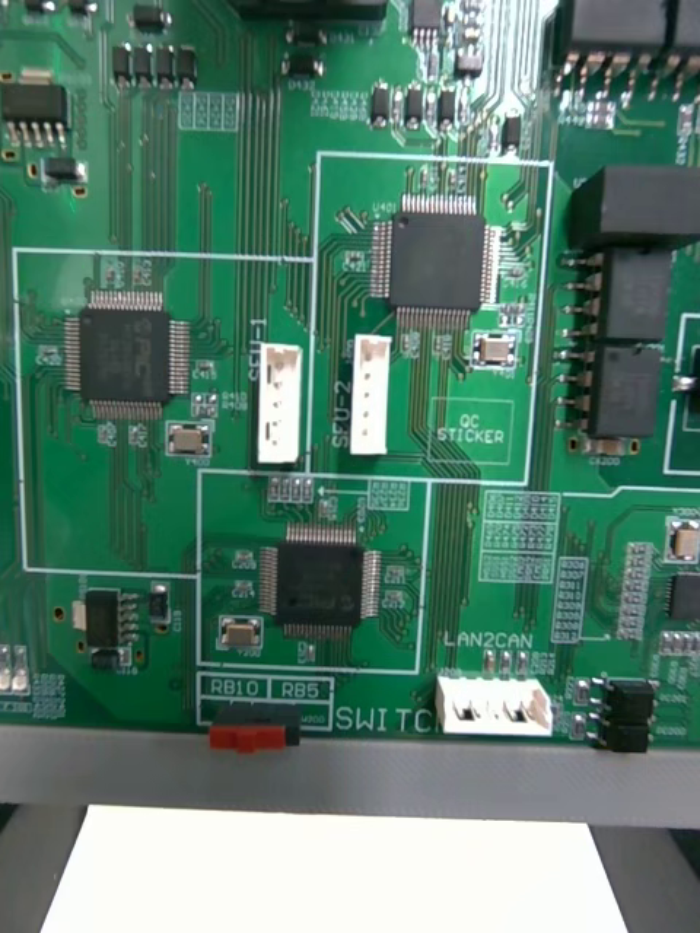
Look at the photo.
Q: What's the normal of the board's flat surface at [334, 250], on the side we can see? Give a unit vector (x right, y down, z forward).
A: (0.01, 0.13, -0.99)
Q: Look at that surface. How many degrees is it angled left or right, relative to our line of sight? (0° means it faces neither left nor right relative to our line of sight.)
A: 1° left
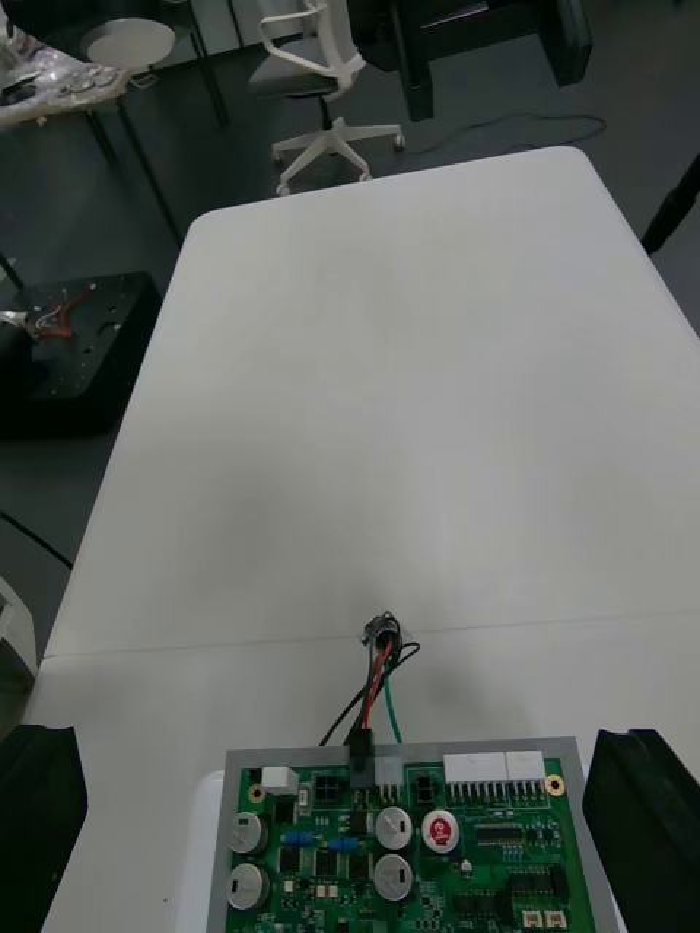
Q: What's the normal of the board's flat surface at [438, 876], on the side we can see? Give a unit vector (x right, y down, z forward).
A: (-0.20, -0.57, -0.80)
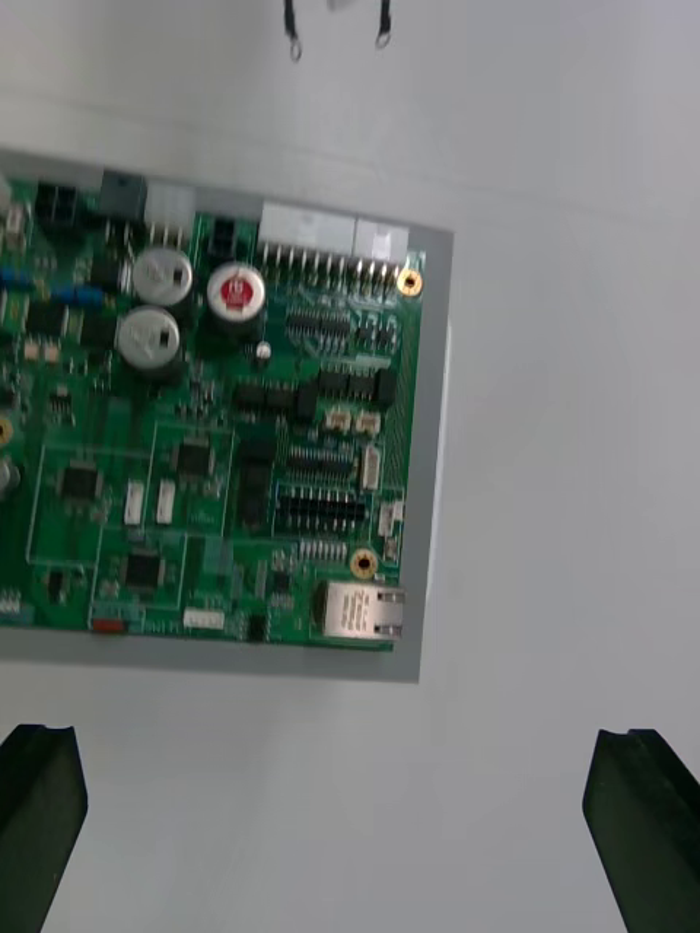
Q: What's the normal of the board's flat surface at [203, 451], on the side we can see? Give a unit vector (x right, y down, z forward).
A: (0.17, -0.07, -0.98)
